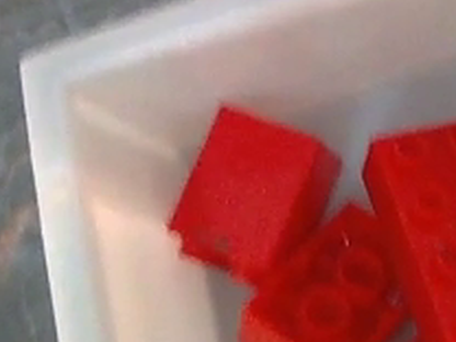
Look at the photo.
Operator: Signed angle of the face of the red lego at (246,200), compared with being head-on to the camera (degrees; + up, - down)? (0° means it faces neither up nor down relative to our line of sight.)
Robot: 7
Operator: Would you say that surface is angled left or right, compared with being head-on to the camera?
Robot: left
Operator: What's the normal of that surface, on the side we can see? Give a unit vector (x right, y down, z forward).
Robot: (-0.34, -0.15, -0.93)
